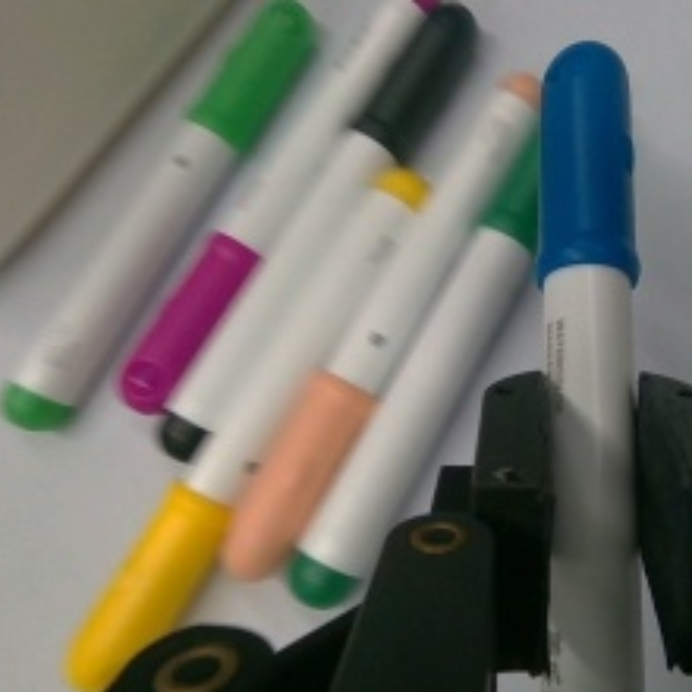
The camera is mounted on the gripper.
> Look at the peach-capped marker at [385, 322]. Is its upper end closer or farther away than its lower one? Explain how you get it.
Ends: upper [534, 78]; lower [232, 574]
Axis, lower to upper (right, down, forward): x=0.51, y=-0.85, z=0.13
Result: farther away
